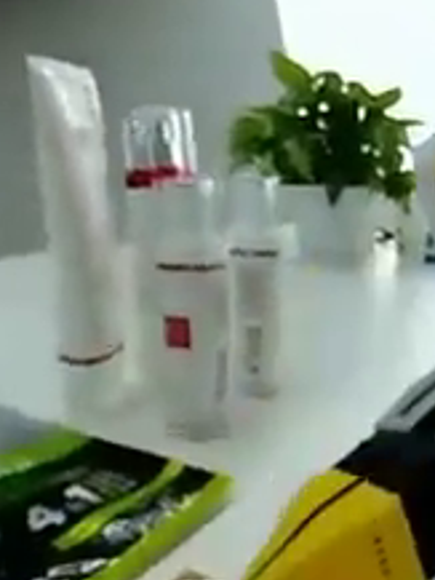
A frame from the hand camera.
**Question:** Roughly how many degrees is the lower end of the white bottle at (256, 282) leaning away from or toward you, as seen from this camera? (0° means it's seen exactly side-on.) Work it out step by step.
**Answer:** Ends: lower (256, 394); upper (247, 171)
Axis, upper to lower (right, down, forward): x=0.03, y=0.99, z=0.14
Result: 8 degrees away from me

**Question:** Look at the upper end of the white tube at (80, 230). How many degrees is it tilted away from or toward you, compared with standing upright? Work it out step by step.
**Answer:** Ends: upper (54, 54); lower (97, 409)
Axis, lower to upper (right, down, forward): x=-0.04, y=-0.98, z=-0.18
Up: x=0.00, y=-0.98, z=-0.17
Result: 0 degrees

